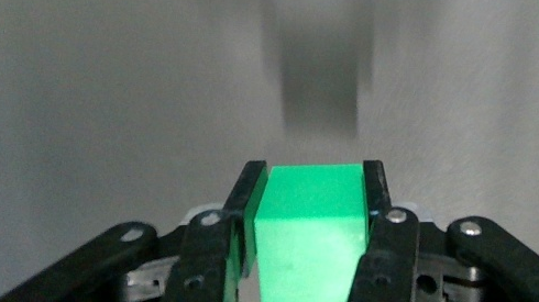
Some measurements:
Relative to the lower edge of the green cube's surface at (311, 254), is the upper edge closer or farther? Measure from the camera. Closer.
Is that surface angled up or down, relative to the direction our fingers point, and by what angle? 0°.
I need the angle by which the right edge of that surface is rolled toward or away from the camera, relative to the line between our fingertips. 1° away.
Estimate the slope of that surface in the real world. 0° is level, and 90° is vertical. 13°.
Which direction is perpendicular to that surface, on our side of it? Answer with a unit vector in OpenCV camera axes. [-0.15, 0.33, -0.93]
